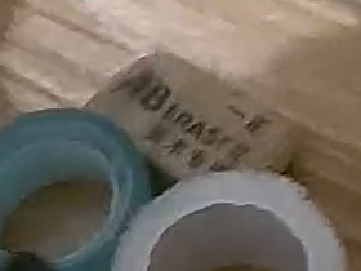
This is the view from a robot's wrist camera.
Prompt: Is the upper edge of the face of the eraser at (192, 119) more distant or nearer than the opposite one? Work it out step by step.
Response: Normal (right, down, forward): x=-0.13, y=-0.56, z=-0.82
Result: More distant.

